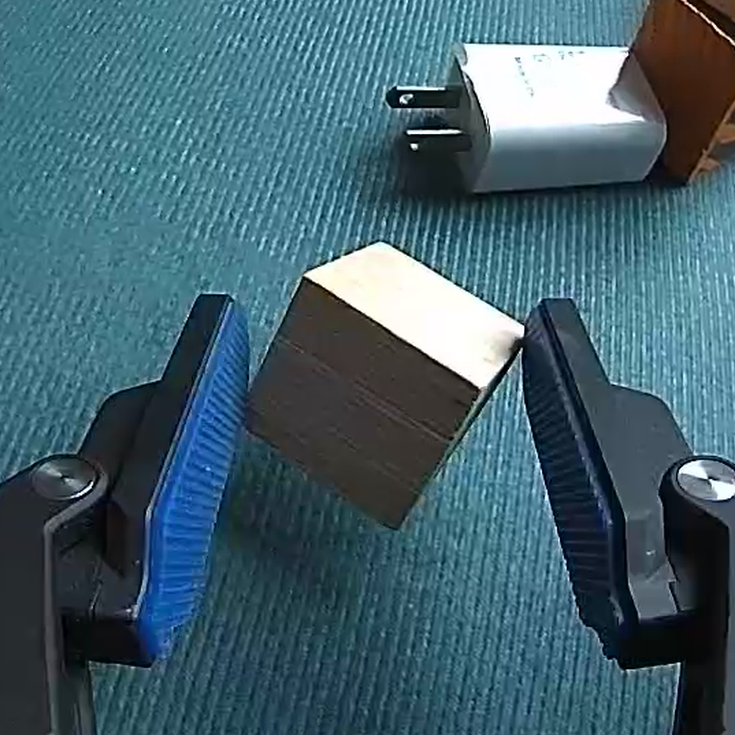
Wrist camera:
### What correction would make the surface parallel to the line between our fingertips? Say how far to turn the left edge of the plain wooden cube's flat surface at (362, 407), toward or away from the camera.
turn it 28 deg toward the camera

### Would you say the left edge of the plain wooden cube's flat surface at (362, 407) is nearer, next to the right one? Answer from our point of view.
no

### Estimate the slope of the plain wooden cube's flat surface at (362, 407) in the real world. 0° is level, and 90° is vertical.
63 deg

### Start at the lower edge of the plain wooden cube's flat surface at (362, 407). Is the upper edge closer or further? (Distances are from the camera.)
closer

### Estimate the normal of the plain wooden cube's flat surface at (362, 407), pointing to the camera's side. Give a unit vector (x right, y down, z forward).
x=-0.46, y=0.43, z=-0.78

